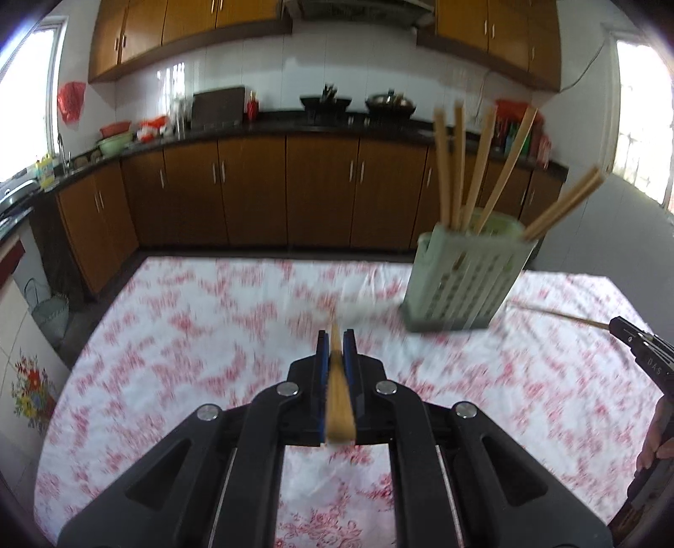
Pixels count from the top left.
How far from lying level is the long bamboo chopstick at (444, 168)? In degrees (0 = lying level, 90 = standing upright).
60°
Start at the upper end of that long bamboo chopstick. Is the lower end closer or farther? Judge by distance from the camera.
farther
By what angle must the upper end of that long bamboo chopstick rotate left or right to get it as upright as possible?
turn it right by 13°
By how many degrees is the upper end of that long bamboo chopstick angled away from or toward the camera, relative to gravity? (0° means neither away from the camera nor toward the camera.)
toward the camera by 28°
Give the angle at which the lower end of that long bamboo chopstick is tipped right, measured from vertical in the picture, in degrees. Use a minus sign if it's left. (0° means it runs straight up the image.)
4
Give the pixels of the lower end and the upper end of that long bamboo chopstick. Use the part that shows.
(445, 229) and (438, 107)
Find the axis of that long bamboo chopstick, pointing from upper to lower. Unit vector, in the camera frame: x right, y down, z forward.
x=0.31, y=0.53, z=0.79
